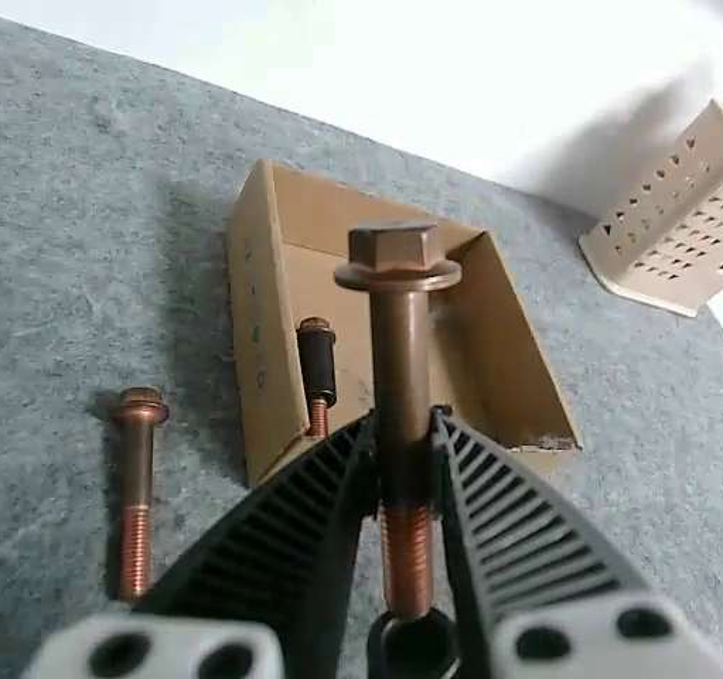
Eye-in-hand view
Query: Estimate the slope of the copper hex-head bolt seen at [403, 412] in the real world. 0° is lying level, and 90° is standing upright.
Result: 49 deg
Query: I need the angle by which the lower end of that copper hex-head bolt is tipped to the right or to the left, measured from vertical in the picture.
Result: Right by 2 deg
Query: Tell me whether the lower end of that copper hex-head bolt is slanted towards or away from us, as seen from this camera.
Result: Away
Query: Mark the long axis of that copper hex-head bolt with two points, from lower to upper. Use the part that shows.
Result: [410, 617] and [396, 222]
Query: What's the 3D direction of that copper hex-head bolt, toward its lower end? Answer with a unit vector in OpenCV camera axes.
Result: x=0.05, y=0.95, z=0.30
